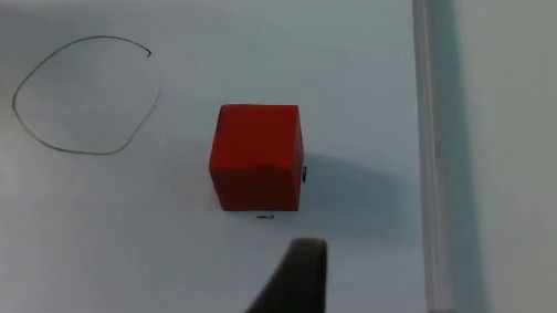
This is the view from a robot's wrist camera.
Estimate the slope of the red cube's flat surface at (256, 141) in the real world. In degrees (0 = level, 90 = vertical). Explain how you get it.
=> Normal (right, down, forward): [-0.12, -0.57, -0.81]
Up: [-0.11, -0.60, -0.79]
Result: 2 deg
